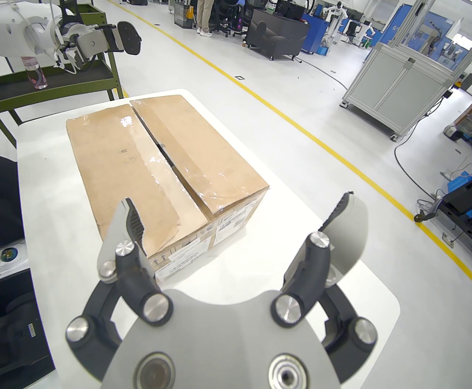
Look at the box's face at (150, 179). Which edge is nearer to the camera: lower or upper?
lower
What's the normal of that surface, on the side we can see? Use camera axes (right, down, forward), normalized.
x=0.18, y=-0.54, z=-0.82
